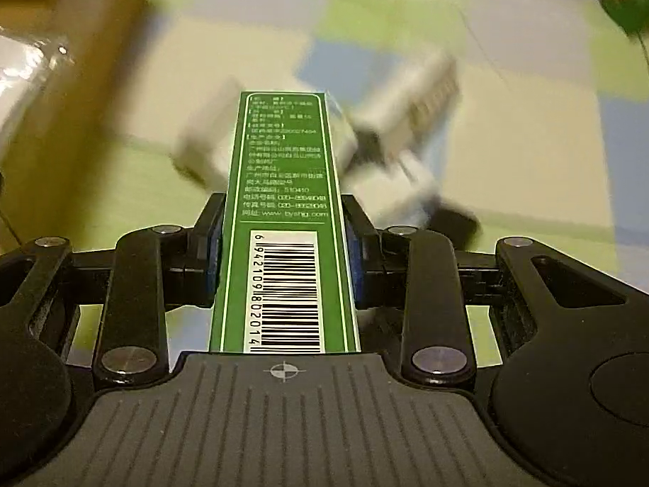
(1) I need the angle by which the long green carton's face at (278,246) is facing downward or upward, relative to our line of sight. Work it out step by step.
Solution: Normal (right, down, forward): [0.04, -0.67, -0.74]
Result: Upward by 42°
